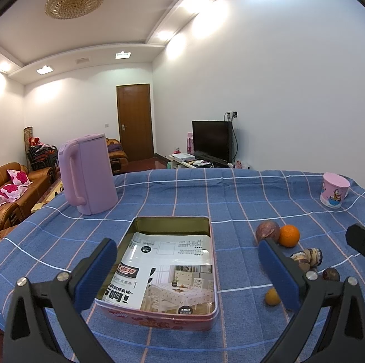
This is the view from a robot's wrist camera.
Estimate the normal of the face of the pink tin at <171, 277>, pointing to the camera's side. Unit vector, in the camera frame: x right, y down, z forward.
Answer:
x=-0.04, y=-0.94, z=-0.35
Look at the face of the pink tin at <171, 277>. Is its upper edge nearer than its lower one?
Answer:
no
